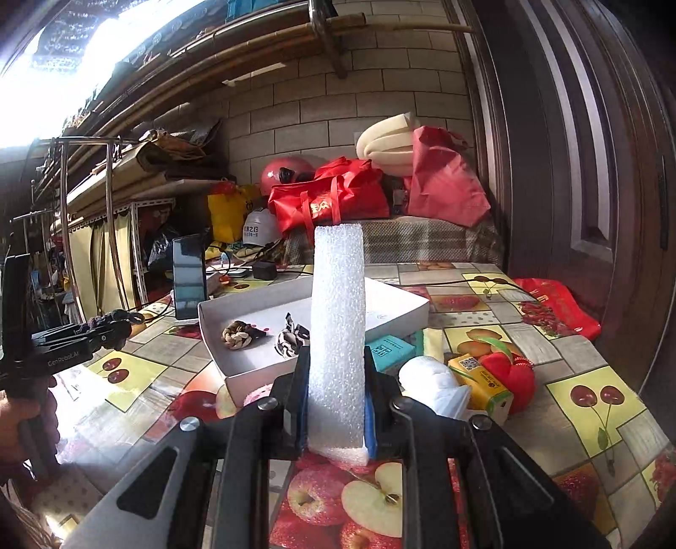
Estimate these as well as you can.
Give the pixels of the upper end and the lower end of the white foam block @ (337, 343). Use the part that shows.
(340, 224) and (334, 461)

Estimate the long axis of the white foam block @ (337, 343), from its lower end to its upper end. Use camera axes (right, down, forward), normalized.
x=0.02, y=-0.87, z=0.48

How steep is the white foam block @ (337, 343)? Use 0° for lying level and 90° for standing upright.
44°

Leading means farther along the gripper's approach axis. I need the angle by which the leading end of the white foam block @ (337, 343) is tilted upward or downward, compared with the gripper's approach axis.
up by 49°

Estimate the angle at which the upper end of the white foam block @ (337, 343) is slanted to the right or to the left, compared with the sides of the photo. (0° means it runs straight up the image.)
right by 1°

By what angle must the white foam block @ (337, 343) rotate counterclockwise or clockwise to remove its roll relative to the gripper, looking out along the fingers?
turn it CCW by 2°

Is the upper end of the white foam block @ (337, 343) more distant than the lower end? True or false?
true

